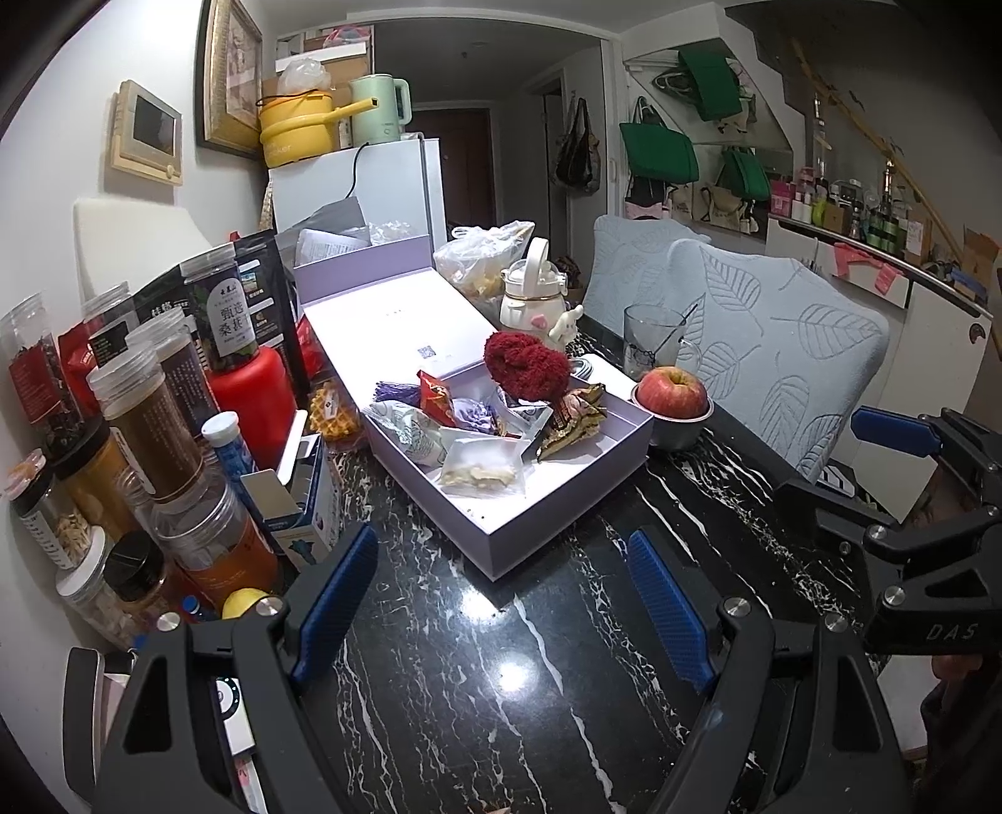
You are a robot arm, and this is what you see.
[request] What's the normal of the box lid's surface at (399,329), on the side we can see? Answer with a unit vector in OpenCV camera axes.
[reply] (0.21, -0.61, -0.77)
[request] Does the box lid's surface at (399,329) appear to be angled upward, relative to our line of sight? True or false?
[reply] True
